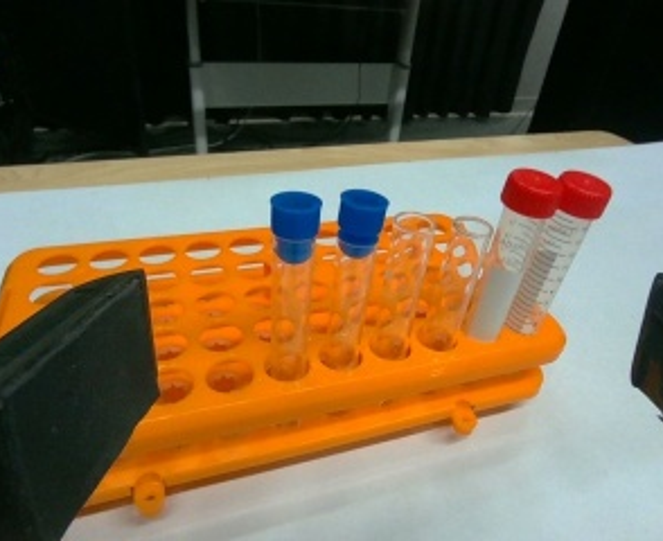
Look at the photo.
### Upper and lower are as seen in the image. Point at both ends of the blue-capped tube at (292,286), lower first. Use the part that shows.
(287,380) and (296,193)

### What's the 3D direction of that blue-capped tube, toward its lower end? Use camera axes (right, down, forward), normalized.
x=-0.09, y=0.76, z=0.64

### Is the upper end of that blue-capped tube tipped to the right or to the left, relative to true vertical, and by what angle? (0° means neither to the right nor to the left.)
0 degrees

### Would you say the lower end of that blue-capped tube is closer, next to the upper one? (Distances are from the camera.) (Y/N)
N

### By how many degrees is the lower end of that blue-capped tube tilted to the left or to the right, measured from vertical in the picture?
left by 3 degrees

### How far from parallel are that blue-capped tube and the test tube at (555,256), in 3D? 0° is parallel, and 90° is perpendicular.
2 degrees

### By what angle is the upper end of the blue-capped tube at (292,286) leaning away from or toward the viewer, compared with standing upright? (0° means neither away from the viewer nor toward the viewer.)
toward by 4 degrees

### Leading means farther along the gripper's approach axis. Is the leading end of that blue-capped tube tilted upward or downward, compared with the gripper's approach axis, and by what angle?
down by 68 degrees

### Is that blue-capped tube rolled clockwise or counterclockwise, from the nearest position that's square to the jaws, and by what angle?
CW by 7 degrees

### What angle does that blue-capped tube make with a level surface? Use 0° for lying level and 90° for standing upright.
86 degrees

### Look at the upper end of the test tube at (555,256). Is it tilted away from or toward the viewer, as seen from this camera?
toward

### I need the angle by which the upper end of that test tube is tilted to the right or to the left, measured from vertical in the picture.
right by 26 degrees

